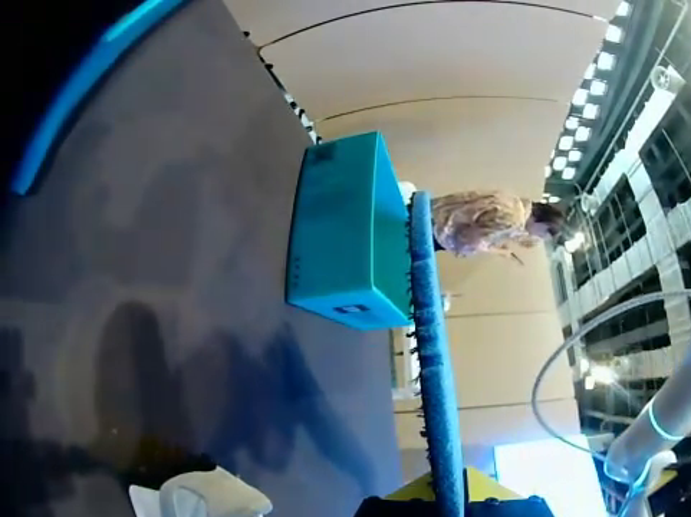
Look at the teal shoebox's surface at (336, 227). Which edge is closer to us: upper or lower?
Lower.
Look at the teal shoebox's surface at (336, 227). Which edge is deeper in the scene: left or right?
Left.
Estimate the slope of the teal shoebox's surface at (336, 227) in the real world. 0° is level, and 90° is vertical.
88 degrees.
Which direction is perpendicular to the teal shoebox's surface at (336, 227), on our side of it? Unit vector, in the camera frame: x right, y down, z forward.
x=-0.39, y=-0.33, z=-0.86
